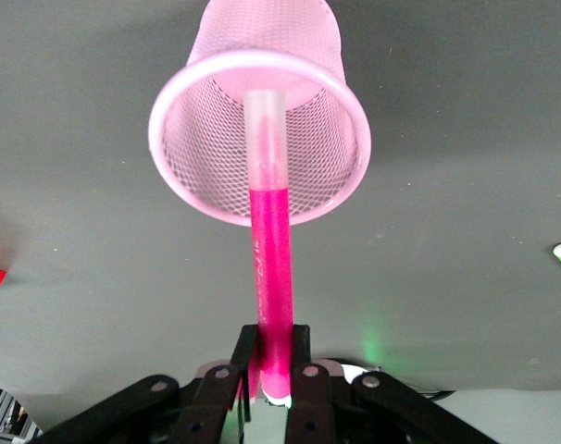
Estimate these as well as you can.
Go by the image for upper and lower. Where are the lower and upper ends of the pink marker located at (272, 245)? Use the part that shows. (280, 406) and (264, 90)
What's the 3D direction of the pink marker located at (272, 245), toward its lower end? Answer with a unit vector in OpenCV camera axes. [0.04, 0.97, 0.24]
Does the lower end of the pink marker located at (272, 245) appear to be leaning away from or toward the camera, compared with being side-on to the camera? Away from the camera.
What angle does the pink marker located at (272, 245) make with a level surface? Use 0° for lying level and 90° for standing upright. 36 degrees.
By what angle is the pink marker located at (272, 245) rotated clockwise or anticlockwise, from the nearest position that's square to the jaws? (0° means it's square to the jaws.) 0 degrees.
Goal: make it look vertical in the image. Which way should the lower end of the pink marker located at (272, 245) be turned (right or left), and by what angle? Turn it 3 degrees left.
